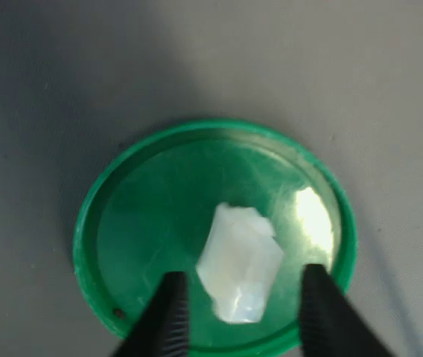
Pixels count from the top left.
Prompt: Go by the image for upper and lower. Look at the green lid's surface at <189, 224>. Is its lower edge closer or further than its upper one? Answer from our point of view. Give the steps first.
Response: Normal (right, down, forward): (0.02, 0.39, -0.92)
Result: Further.

